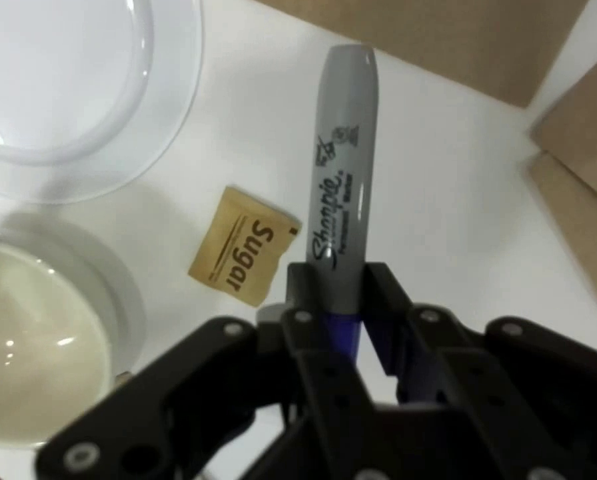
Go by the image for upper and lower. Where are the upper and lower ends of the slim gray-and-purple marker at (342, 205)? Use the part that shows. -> (348, 44) and (336, 357)
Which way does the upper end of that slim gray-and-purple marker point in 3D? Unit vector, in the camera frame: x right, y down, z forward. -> (0.02, -0.99, -0.16)
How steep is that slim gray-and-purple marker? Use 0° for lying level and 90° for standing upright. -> 14°
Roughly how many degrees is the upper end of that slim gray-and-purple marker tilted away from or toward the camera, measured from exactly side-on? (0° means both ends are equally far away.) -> 6° toward the camera
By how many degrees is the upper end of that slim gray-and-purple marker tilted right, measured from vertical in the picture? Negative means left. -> 2
